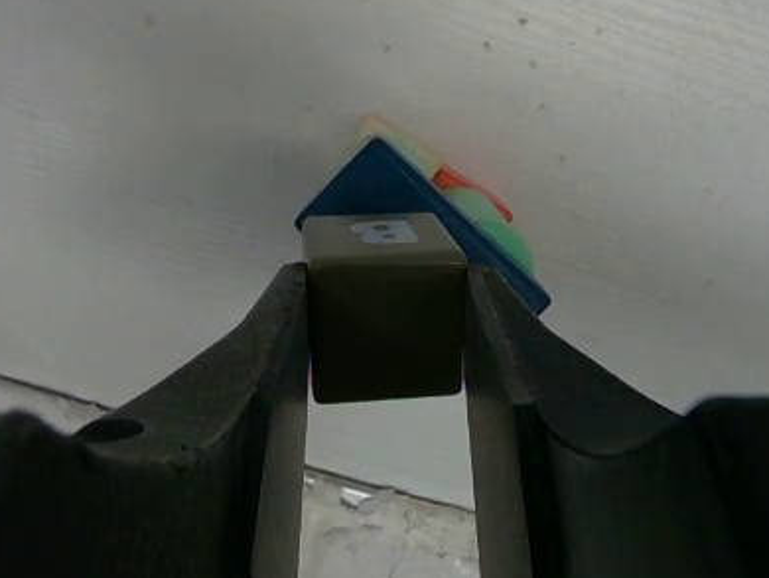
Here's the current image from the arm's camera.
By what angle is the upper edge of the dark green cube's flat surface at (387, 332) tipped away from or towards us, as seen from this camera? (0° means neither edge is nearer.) towards by 20 deg
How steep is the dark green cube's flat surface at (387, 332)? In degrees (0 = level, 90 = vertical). 6 deg
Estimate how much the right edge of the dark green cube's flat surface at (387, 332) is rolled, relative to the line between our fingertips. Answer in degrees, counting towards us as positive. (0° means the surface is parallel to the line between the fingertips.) -7
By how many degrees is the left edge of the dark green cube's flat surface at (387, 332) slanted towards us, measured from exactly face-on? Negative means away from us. 6
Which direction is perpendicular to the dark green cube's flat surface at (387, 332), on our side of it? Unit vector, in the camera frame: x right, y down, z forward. [0.10, 0.29, -0.95]
